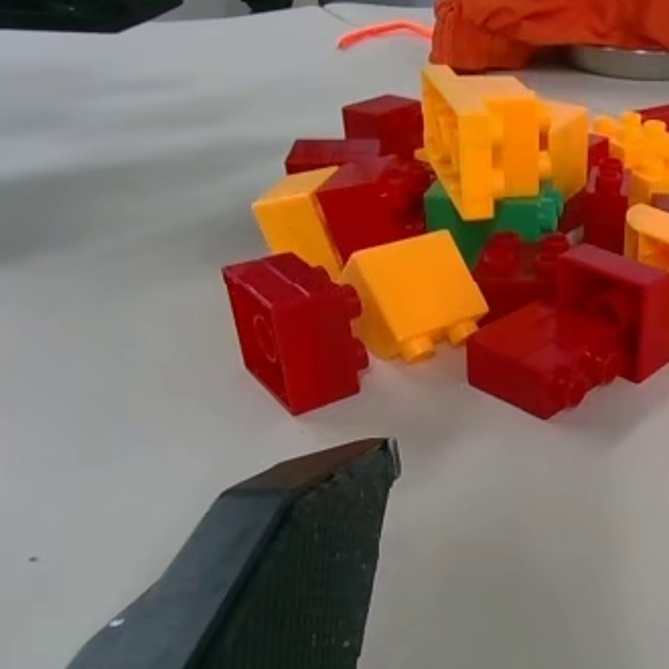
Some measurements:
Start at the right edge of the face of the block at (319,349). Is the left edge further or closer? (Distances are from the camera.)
closer
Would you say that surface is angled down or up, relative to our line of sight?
down
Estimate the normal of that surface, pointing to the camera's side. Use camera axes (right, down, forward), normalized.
x=0.45, y=0.43, z=-0.78
